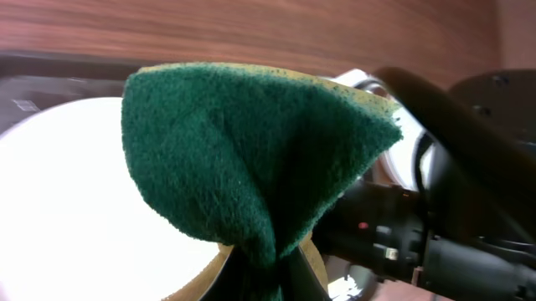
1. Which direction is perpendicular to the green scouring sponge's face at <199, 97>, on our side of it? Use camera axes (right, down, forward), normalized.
(-0.07, 0.08, -0.99)
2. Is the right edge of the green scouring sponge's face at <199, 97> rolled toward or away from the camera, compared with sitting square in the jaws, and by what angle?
Toward by 4°
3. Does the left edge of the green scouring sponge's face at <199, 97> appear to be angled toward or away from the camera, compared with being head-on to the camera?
Away
